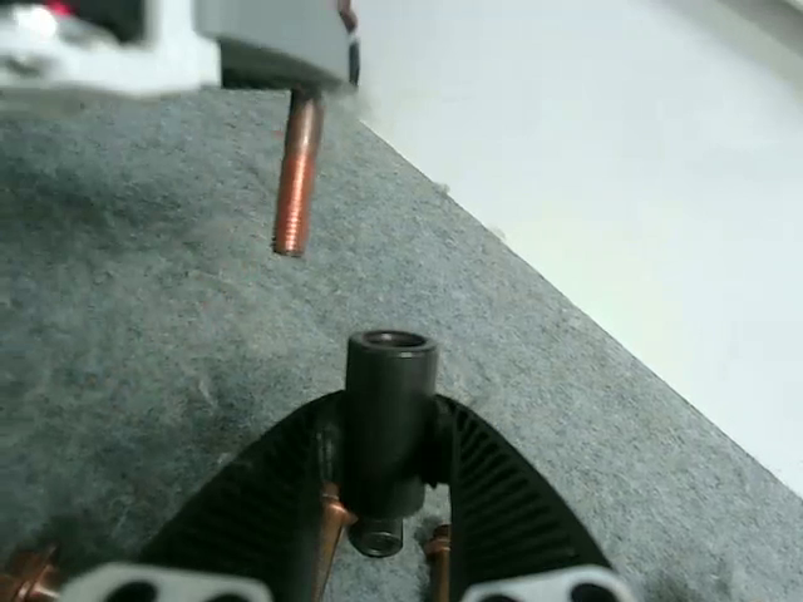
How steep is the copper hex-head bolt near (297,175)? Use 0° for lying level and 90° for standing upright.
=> 46°
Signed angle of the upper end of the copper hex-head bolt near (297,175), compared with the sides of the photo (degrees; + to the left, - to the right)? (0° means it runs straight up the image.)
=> -8
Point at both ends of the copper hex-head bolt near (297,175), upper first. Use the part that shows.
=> (308,90) and (287,255)
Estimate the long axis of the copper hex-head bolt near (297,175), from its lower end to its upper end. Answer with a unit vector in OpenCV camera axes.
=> (0.13, -0.99, 0.03)
